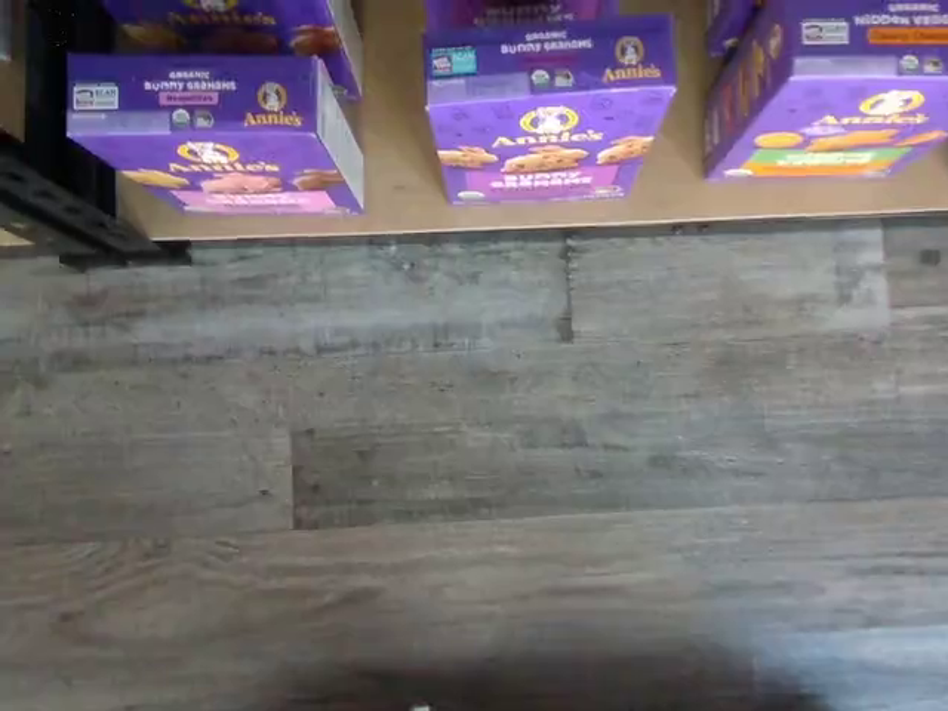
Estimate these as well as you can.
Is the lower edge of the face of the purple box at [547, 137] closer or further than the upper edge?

further

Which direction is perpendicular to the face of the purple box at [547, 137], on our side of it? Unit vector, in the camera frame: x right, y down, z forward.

[0.05, 0.99, -0.13]

